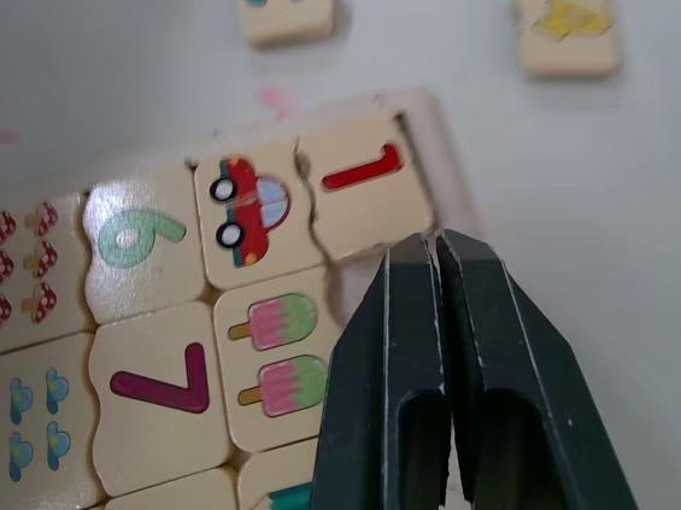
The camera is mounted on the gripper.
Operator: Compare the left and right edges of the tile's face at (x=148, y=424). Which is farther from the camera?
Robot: left
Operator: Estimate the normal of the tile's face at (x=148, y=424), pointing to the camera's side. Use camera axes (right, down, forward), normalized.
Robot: x=-0.15, y=-0.27, z=-0.95
